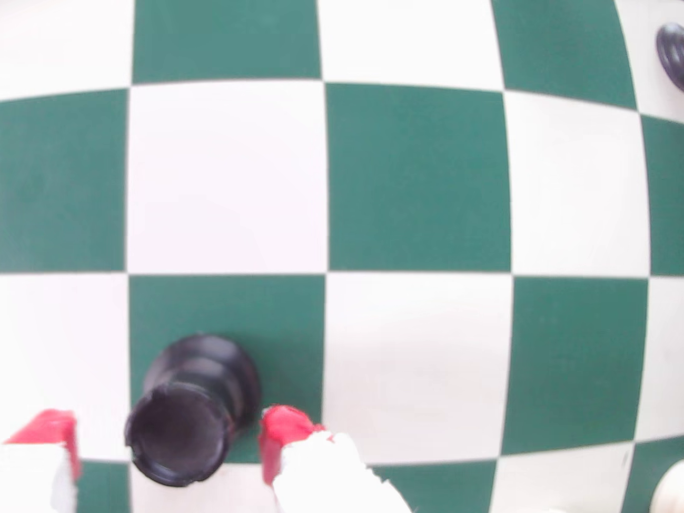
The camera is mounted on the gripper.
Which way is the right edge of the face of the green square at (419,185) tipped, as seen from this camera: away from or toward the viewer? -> Away.
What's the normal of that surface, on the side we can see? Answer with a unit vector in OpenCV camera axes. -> (0.08, 0.00, -1.00)
